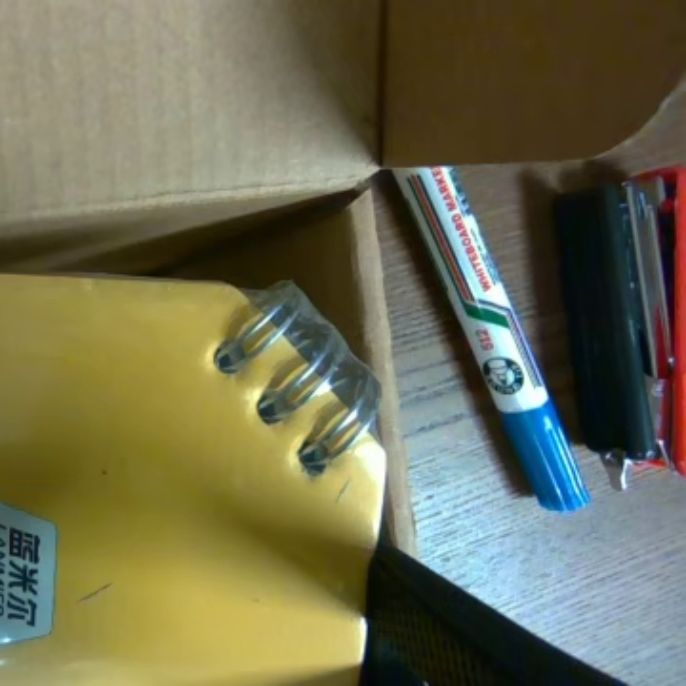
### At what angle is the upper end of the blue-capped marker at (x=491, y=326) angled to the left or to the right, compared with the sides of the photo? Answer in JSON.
{"direction": "left", "degrees": 23}

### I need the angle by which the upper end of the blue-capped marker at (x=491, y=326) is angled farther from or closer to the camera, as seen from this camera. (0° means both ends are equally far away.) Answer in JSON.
{"direction": "closer", "degrees": 20}

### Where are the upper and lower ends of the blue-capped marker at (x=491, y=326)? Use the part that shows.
(x=419, y=159) and (x=570, y=510)

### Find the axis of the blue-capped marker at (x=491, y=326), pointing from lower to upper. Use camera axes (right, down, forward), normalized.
x=-0.38, y=-0.89, z=-0.27

